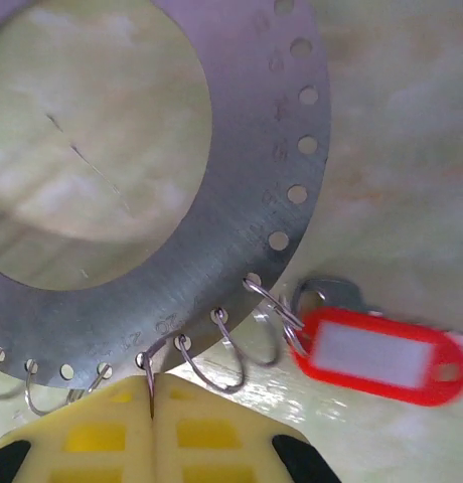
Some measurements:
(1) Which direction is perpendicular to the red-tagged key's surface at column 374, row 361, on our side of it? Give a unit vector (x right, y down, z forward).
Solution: (-0.01, 0.10, -0.99)
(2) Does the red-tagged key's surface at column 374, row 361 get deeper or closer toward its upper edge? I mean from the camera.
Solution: Closer.
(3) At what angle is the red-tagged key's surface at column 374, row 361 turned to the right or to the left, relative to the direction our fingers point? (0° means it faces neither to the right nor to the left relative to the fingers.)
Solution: 13° to the left.
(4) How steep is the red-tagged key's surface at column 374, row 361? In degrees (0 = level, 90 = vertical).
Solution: 2°.
